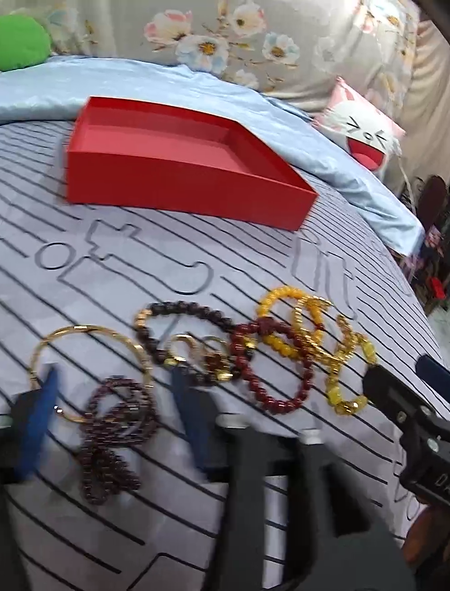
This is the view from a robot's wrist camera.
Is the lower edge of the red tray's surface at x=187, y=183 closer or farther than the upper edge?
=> Farther.
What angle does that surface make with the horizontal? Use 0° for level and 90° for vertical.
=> 88°.
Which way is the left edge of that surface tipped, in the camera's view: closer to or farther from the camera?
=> Closer.
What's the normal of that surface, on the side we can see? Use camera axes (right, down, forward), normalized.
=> [0.24, 0.80, -0.55]
